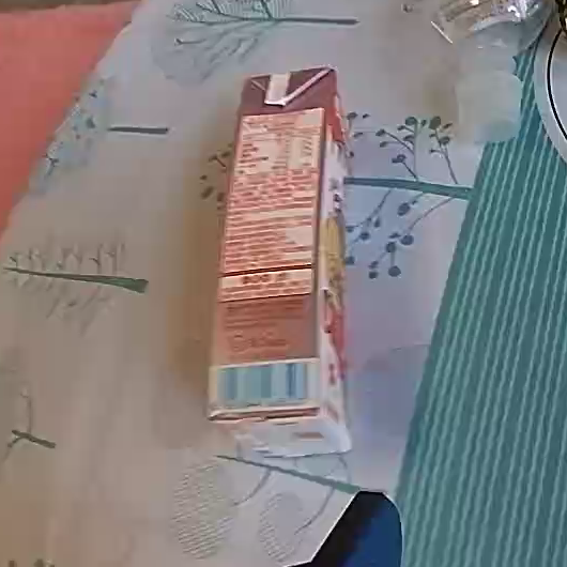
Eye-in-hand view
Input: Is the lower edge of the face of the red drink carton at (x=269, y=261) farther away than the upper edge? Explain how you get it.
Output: Normal (right, down, forward): x=-0.25, y=-0.44, z=-0.86
Result: Nope
